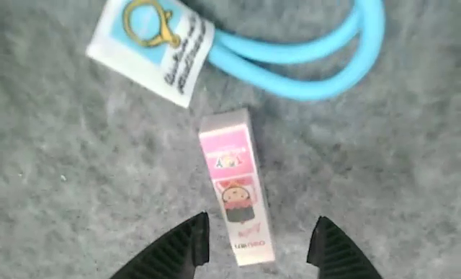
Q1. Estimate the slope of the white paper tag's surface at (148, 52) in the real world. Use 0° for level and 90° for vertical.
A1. 35°

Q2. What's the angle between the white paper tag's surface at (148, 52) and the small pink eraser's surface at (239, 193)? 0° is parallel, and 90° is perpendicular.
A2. 36°

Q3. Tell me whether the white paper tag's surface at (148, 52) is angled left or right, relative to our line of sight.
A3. right

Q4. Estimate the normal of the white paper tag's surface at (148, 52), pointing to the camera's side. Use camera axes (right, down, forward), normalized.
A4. x=0.44, y=0.02, z=-0.90

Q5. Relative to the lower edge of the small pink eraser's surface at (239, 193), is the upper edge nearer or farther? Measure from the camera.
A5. nearer

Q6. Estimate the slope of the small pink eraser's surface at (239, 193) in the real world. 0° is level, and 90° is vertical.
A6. 4°

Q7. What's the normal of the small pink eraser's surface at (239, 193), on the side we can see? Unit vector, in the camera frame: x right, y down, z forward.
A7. x=-0.04, y=0.42, z=-0.91

